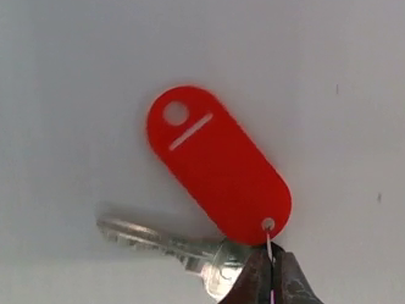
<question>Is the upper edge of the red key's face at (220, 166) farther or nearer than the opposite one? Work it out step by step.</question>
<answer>Normal (right, down, forward): x=0.08, y=0.16, z=-0.98
Result: Nearer.</answer>
